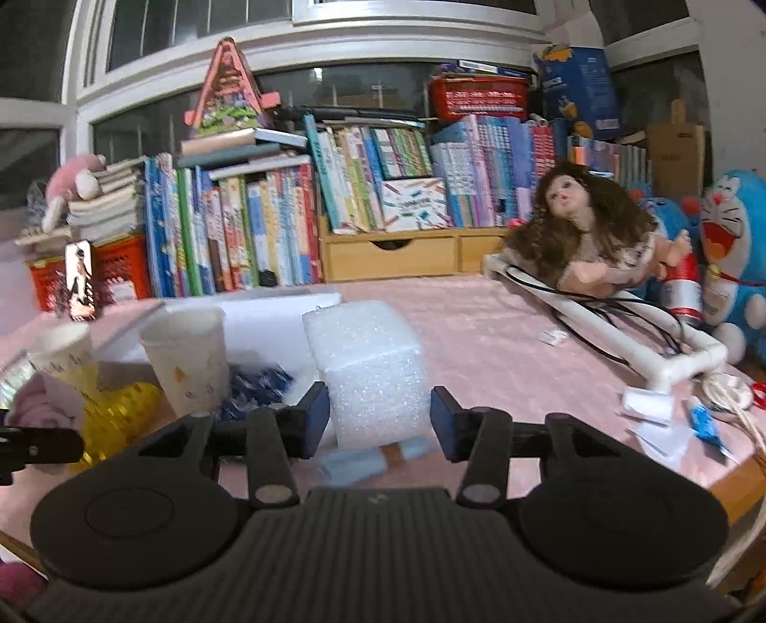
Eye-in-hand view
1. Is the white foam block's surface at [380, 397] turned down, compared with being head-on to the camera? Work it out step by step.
Normal (right, down, forward): x=0.23, y=0.22, z=-0.95
Result: yes
